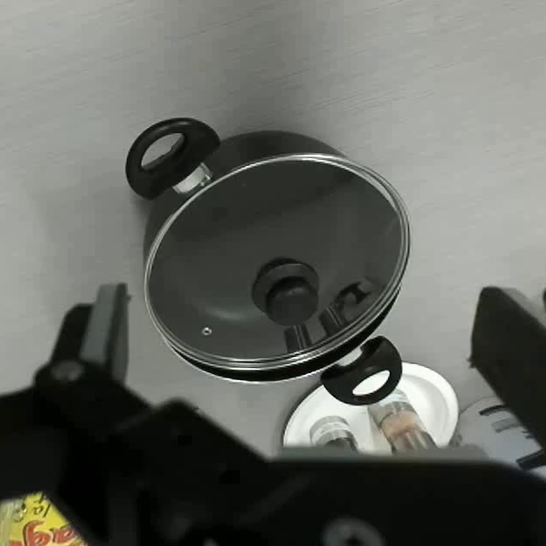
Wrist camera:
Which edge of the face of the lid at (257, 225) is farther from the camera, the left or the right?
The right edge
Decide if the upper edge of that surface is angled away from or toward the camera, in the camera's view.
Toward the camera
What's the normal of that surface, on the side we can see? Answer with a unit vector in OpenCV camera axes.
[0.20, 0.56, -0.81]
